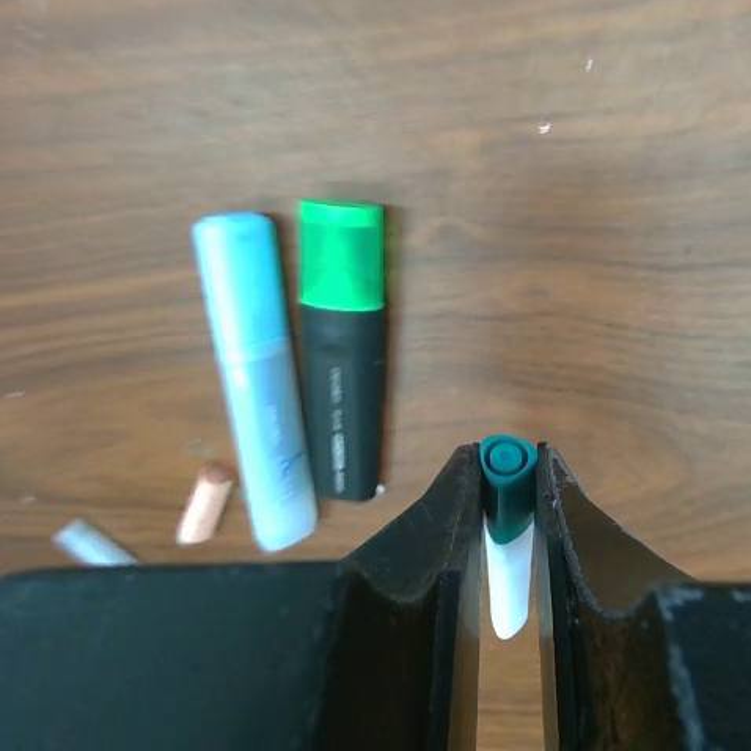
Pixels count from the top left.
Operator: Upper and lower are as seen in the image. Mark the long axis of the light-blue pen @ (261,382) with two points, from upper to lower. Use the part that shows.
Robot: (233,212) and (288,547)
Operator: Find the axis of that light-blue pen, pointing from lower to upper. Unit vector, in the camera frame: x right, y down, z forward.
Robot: [-0.09, -0.94, -0.32]
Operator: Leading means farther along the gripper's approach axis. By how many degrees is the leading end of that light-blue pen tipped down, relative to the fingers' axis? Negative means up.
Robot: -60
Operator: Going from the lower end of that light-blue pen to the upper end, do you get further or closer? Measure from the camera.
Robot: closer
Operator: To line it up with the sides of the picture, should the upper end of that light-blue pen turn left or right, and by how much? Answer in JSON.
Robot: {"turn": "right", "degrees": 9}
